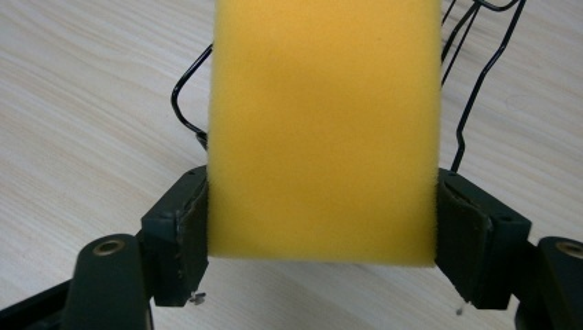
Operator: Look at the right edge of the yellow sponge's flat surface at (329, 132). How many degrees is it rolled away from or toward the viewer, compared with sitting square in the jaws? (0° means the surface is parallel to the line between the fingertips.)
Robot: toward by 2 deg
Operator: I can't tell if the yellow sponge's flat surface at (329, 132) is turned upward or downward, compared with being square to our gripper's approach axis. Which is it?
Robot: up
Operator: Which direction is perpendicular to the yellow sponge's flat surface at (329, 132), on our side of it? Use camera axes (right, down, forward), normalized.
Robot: (-0.02, 0.00, -1.00)
